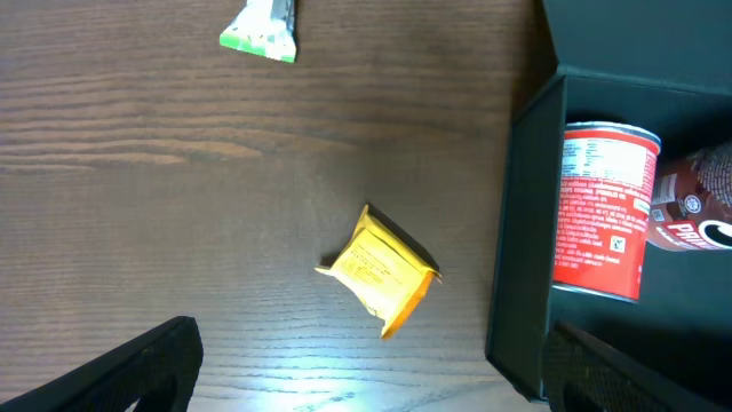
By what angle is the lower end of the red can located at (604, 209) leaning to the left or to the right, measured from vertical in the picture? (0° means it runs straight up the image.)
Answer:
4° left
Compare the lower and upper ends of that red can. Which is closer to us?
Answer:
Lower
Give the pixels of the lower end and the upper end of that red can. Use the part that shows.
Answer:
(598, 296) and (610, 121)
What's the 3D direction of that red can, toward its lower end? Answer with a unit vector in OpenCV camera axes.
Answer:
(-0.17, 0.97, -0.15)
